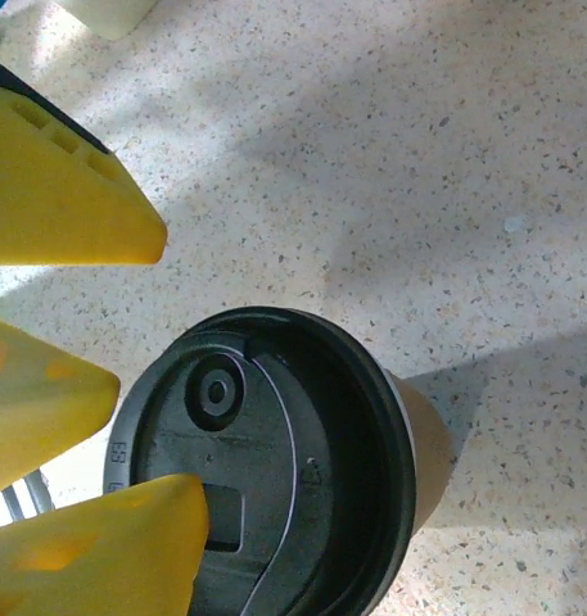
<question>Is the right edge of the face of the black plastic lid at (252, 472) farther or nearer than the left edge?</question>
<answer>nearer</answer>
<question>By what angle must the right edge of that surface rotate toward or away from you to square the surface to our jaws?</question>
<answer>turn it 22° away from me</answer>
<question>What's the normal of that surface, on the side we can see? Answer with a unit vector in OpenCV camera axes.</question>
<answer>x=-0.55, y=-0.20, z=-0.81</answer>
